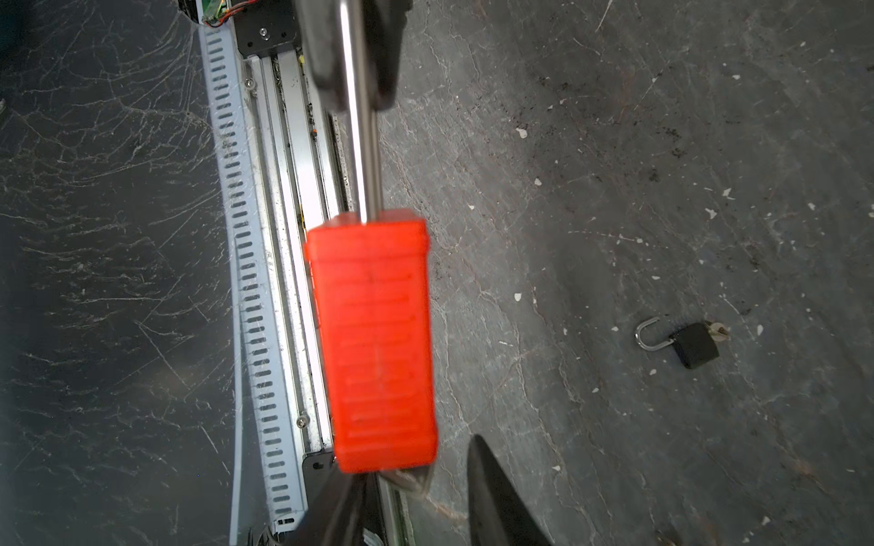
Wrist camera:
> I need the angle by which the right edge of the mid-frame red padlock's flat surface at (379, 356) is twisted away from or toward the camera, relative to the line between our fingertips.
Away by 5°
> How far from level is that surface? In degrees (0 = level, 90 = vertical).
21°
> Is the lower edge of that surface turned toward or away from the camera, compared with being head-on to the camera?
Away
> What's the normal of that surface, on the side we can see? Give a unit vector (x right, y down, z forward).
x=0.15, y=0.26, z=-0.95
